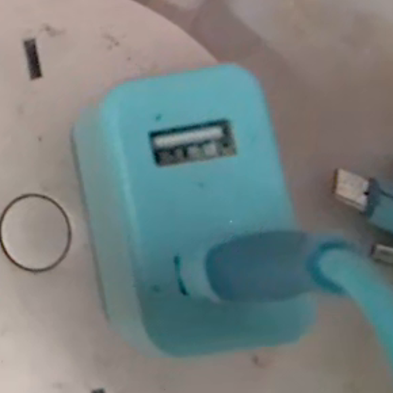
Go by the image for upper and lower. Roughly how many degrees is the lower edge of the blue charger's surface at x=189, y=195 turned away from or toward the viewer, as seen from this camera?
Toward the viewer by 4 degrees.
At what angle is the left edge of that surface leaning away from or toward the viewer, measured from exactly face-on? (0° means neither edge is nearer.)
Toward the viewer by 11 degrees.
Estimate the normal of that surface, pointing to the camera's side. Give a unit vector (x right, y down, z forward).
(0.20, -0.07, -0.98)
